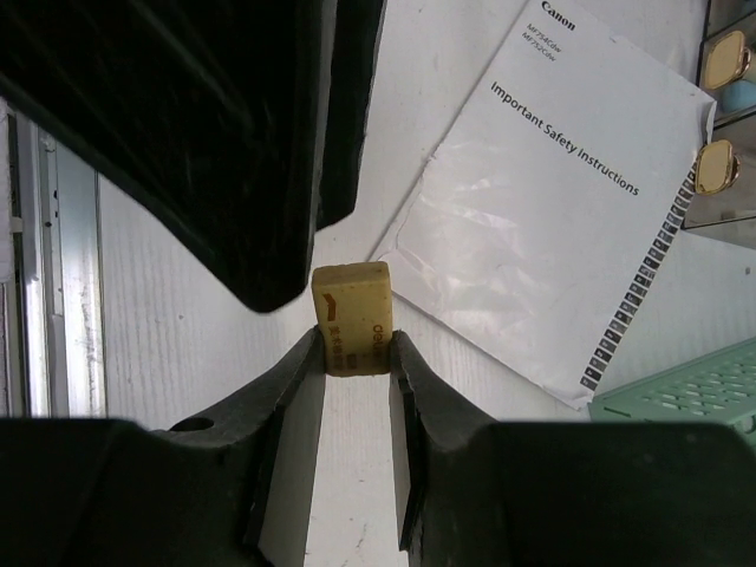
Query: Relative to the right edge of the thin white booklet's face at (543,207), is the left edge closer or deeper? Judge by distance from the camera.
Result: closer
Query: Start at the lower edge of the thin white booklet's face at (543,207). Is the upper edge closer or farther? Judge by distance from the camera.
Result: farther
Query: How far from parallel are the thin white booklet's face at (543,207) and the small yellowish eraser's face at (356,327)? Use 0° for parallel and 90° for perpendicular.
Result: 36°
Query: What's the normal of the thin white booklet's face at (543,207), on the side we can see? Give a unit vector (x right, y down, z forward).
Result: [0.17, -0.08, -0.98]
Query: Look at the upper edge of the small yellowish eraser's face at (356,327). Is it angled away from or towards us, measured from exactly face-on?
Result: towards us
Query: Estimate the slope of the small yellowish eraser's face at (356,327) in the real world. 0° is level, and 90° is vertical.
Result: 36°
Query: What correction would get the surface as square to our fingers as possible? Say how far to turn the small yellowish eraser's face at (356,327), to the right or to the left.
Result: turn it to the left by 2°
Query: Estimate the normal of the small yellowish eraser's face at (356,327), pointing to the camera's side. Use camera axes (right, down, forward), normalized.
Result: [0.03, 0.50, -0.86]
